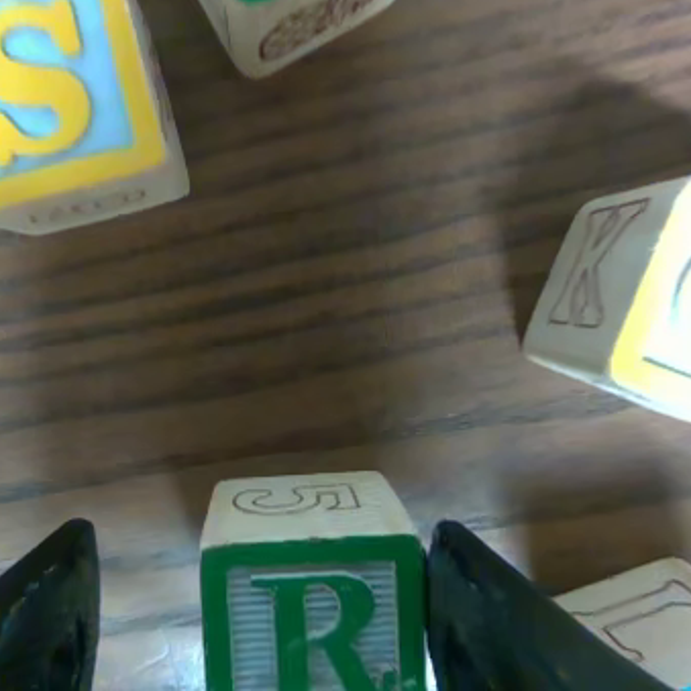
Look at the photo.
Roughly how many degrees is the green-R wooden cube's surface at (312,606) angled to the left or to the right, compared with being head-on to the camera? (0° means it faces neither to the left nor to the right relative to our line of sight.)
4° to the right
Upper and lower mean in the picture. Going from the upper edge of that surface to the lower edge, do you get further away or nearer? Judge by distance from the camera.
further away
